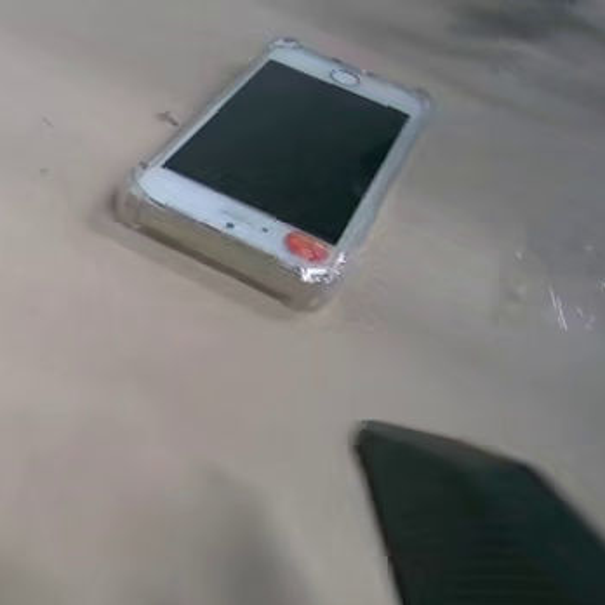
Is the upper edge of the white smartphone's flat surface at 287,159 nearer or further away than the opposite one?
Further away.
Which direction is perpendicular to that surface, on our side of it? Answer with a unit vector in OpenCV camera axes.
[0.37, -0.71, -0.60]
